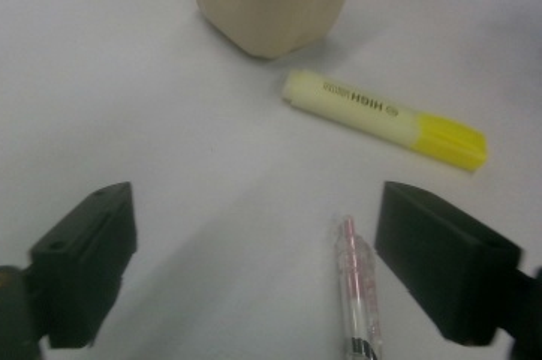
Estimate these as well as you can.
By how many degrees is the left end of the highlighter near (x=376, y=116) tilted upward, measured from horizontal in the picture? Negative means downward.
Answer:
19
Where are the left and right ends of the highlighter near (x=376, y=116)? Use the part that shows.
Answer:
(x=283, y=84) and (x=489, y=156)
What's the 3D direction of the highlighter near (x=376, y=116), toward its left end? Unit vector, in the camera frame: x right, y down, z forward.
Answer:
x=-0.94, y=-0.34, z=-0.07
